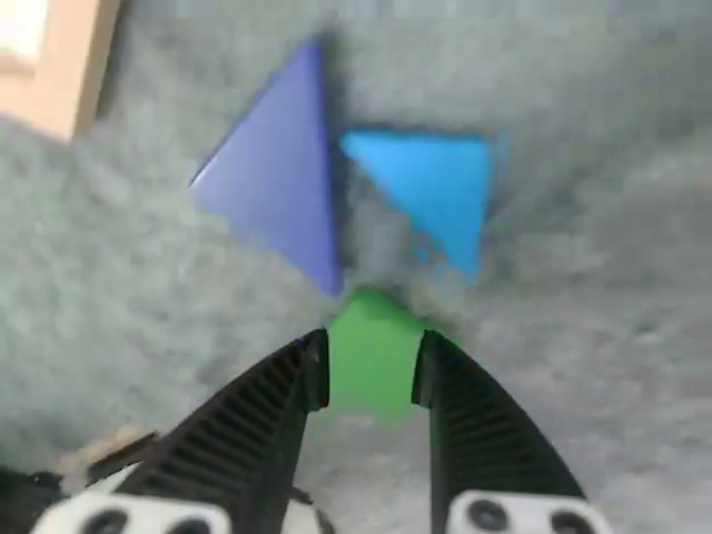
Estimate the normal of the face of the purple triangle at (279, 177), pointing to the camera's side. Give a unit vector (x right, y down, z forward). [-0.09, 0.47, -0.88]
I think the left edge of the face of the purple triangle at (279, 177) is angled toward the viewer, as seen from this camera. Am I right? nope
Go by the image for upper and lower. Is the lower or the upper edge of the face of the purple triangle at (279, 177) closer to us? upper
